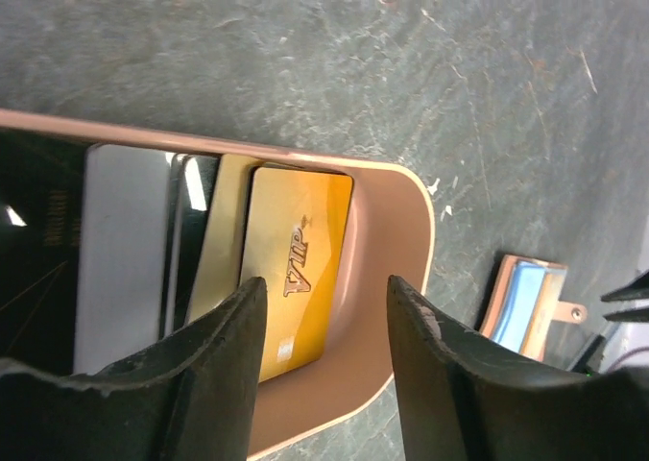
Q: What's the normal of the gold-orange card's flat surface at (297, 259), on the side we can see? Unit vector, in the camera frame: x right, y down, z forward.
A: [0.67, 0.26, -0.70]
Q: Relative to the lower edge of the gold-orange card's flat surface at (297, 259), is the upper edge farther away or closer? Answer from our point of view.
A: closer
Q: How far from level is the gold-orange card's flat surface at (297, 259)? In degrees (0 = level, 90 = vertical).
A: 2°
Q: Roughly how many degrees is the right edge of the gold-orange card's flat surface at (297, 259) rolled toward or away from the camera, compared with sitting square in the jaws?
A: 42° away
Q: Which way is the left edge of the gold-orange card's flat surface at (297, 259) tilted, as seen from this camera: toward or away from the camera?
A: toward
